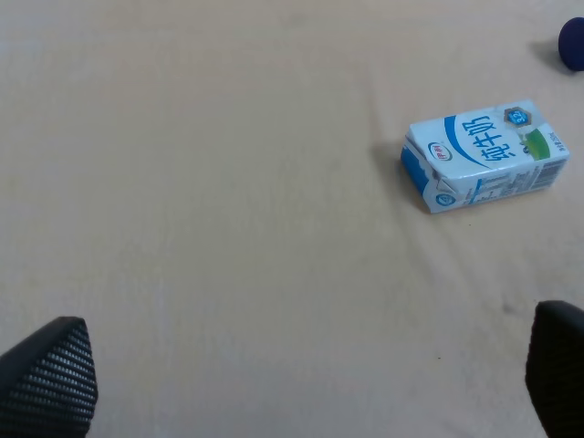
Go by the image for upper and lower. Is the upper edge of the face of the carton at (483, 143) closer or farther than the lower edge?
Farther.

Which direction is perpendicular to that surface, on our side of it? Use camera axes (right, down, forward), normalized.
(-0.03, -0.58, -0.81)

